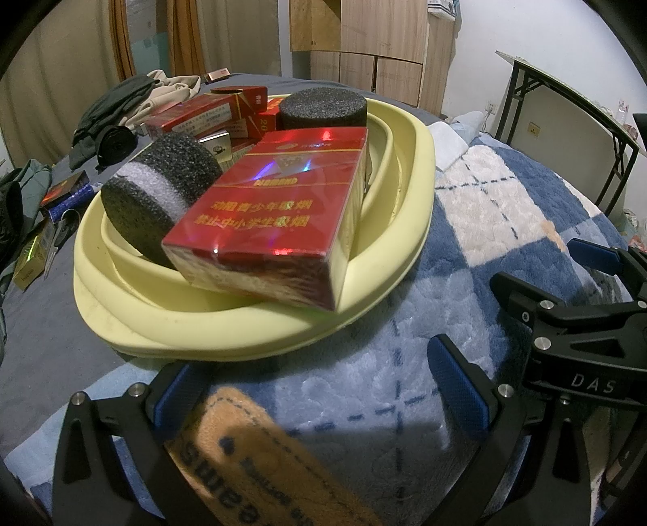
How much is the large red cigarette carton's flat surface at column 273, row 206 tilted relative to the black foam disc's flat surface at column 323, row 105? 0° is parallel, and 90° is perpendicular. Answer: 12 degrees.
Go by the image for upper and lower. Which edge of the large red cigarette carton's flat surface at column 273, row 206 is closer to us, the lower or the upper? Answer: The lower edge.
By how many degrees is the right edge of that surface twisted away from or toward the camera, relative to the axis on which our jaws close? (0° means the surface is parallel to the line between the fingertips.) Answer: Toward the camera by 6 degrees.
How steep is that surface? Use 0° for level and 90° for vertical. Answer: 6 degrees.
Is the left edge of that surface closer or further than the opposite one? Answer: Further.
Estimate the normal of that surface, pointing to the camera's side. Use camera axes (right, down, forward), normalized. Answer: x=-0.09, y=-0.65, z=-0.76
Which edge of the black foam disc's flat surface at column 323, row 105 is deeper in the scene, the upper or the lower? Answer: The upper edge.
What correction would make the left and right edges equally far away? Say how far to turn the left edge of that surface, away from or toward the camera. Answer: Turn it away from the camera by 1 degree.
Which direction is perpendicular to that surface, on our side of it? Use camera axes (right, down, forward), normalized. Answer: x=0.01, y=-0.50, z=-0.87
